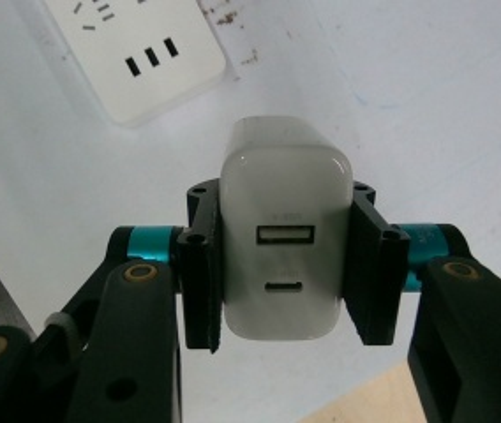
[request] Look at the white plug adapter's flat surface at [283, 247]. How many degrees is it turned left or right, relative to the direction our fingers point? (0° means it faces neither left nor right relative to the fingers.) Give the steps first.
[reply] Normal (right, down, forward): (0.03, 0.31, -0.95)
Fingers: (-0.03, -0.31, 0.95)
Result: 0°.
